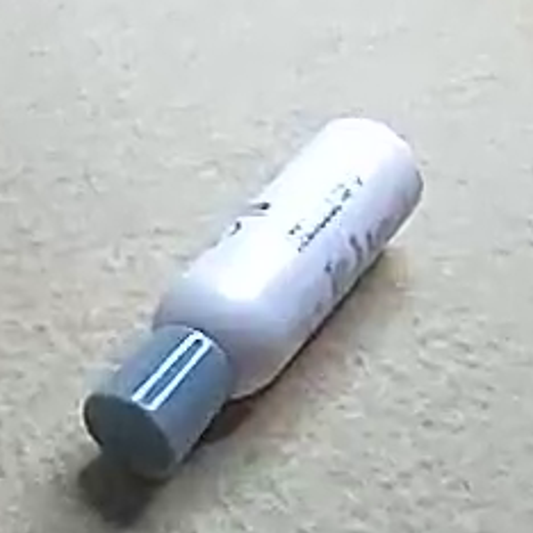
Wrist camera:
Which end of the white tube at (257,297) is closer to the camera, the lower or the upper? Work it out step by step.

Ends: upper (401,139); lower (114,457)
Axis, lower to upper (right, down, forward): (0.53, -0.59, 0.60)
Result: lower

